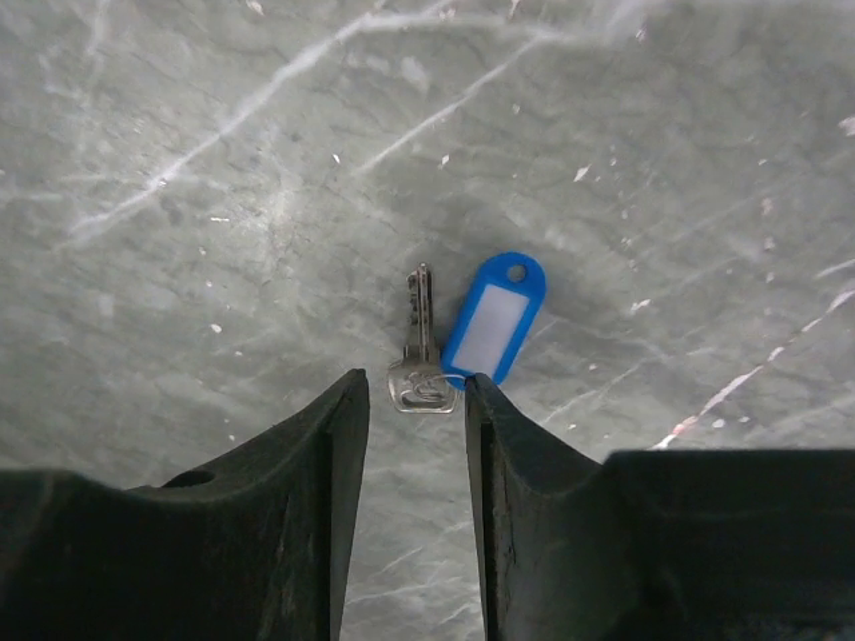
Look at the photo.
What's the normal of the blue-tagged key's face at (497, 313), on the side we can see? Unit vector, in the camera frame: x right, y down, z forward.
[-0.01, 0.46, -0.89]

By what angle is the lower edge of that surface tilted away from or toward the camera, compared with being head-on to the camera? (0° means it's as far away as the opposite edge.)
Away from the camera by 27 degrees

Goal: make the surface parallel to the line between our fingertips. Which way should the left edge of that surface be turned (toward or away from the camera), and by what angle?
0 degrees

